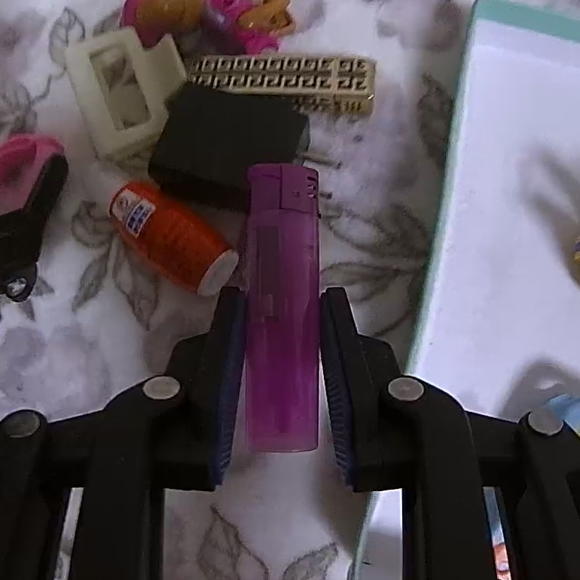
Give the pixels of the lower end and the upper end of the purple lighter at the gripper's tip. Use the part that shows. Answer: (282, 452) and (279, 163)
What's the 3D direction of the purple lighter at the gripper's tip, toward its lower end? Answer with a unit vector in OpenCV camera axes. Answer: [0.01, 1.00, -0.01]
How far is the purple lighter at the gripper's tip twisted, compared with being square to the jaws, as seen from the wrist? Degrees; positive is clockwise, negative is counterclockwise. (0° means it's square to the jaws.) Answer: -1
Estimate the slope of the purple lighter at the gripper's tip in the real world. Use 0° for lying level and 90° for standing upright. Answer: 8°
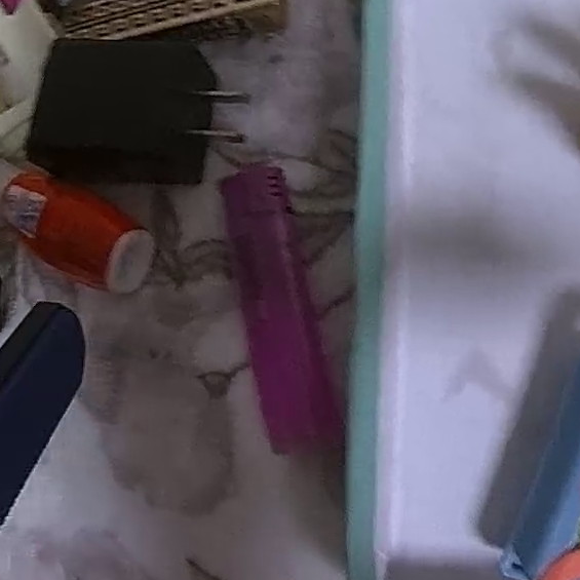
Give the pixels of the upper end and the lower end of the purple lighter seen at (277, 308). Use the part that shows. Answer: (246, 165) and (310, 450)
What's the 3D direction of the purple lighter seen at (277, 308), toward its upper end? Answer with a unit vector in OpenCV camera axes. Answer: [-0.21, -0.97, 0.14]
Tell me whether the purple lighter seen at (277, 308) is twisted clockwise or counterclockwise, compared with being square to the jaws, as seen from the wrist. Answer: CCW
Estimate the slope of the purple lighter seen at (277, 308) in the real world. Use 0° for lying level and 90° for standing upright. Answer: 2°
